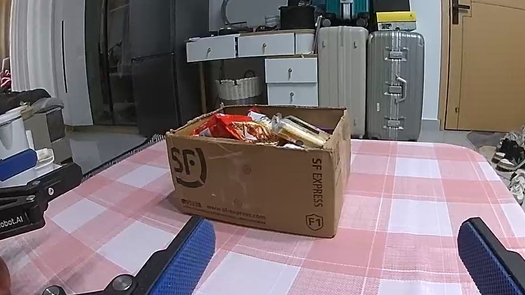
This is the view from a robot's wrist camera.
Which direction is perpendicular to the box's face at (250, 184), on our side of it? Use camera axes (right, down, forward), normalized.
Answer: x=-0.40, y=0.35, z=-0.84
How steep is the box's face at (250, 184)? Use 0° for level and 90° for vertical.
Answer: 89 degrees
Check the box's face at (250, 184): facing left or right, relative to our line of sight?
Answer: left
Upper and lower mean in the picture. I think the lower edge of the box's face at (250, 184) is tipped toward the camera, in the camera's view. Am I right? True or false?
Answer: false
